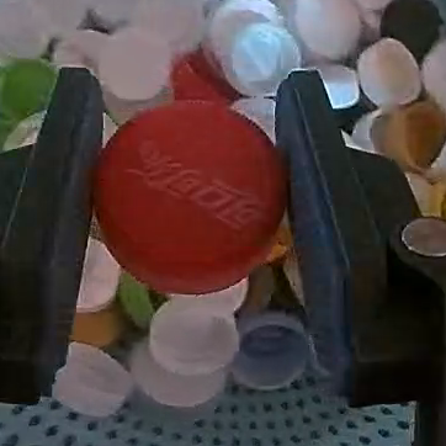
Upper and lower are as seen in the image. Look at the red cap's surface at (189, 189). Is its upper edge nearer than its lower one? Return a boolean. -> false
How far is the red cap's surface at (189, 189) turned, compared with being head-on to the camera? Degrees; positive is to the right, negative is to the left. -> -7
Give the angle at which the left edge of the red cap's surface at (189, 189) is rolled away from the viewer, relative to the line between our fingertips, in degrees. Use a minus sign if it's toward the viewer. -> 8
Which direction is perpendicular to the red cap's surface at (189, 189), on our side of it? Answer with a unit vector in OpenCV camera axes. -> (-0.08, -0.40, -0.91)
